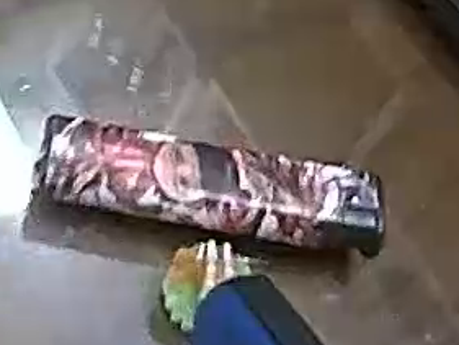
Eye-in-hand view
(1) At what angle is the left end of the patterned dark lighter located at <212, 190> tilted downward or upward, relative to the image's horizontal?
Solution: up by 11 degrees
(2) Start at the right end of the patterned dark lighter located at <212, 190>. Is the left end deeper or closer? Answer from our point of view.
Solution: closer
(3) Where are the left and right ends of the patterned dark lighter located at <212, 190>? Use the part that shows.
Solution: <37, 156> and <387, 222>
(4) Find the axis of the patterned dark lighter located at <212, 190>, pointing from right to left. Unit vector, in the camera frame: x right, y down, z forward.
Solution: x=-0.94, y=-0.19, z=-0.27
